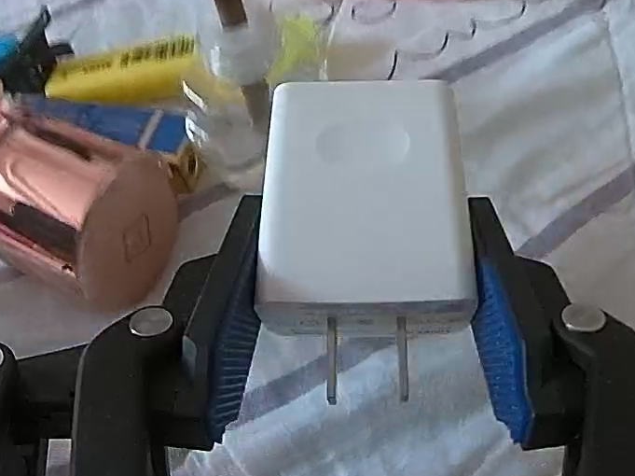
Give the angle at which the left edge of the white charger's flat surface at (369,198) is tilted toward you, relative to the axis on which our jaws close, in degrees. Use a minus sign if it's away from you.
-2
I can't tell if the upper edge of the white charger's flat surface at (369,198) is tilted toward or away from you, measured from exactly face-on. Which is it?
Away from me.
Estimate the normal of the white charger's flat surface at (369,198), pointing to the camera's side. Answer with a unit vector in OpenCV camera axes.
(-0.10, -0.41, -0.91)
